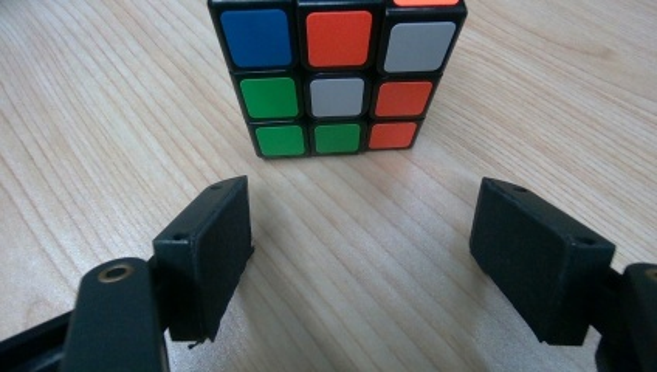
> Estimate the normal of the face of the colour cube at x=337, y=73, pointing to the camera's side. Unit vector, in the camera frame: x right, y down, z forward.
x=0.05, y=0.86, z=-0.51
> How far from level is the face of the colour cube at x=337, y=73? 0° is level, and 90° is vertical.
88°.
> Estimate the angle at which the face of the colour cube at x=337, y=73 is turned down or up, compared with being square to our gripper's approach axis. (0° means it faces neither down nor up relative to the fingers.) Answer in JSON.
{"direction": "down", "degrees": 42}
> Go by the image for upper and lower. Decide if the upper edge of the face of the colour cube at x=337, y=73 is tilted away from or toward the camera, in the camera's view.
Toward.
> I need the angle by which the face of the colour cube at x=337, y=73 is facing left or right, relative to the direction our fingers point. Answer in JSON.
{"direction": "right", "degrees": 4}
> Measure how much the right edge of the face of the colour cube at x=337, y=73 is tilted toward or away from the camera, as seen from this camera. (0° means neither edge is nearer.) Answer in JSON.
{"direction": "away", "degrees": 5}
